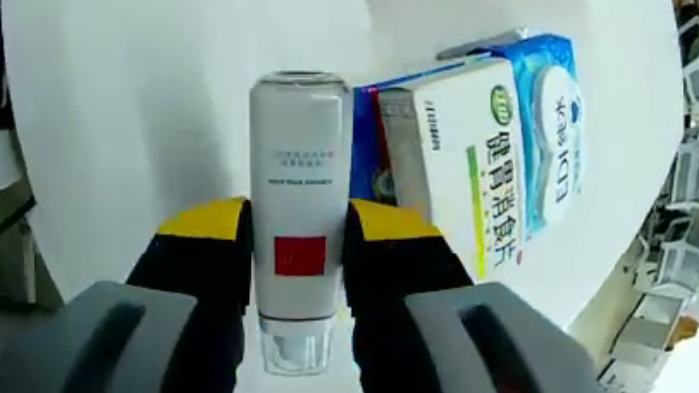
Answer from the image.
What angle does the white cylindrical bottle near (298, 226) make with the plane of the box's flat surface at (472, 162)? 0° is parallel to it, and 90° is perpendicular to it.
8 deg

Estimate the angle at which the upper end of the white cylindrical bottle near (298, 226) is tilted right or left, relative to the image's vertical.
1 deg right

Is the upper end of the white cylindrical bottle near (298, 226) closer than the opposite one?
yes

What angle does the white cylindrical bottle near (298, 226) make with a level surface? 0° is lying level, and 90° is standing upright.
7 deg

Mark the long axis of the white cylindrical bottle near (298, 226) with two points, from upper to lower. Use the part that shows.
(300, 73) and (293, 375)

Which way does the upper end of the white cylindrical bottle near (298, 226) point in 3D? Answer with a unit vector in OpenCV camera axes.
x=0.04, y=-0.92, z=-0.39

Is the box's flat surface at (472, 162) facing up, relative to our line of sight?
no

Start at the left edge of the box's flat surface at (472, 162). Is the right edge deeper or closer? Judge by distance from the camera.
deeper

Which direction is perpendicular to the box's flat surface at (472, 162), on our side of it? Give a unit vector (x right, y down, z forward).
x=0.43, y=0.23, z=-0.88

